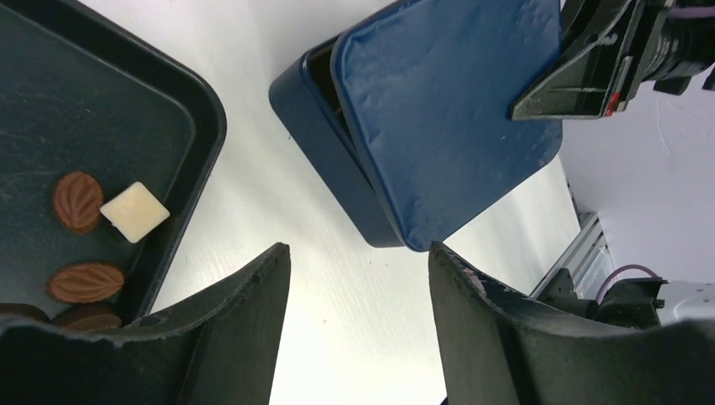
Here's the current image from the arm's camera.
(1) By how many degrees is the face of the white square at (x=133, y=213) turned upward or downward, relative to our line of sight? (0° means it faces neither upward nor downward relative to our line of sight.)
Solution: 6° up
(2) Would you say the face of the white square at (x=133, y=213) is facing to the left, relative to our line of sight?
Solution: no
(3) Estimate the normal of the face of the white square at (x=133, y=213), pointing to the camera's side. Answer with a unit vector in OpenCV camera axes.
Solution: [0.64, -0.13, -0.76]
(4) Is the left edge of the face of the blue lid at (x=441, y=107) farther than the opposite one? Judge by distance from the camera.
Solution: no
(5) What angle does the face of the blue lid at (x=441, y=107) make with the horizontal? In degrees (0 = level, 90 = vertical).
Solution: 31°
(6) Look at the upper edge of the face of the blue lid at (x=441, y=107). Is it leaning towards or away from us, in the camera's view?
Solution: towards
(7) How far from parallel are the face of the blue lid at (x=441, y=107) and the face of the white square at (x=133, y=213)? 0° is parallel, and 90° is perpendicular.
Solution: 31°
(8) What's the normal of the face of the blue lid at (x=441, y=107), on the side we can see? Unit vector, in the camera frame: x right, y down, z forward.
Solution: [0.44, 0.36, -0.82]
